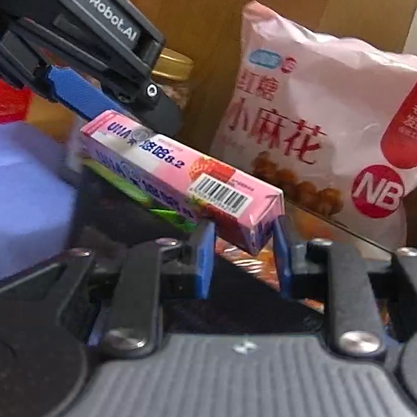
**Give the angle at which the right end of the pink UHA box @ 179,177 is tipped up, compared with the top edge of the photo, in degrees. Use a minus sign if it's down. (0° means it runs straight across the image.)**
-30

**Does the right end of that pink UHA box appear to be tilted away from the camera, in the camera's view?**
no

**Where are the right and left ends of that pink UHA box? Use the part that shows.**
274,230 and 86,121

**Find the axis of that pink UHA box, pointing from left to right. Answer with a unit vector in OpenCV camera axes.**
(0.66, 0.40, -0.64)

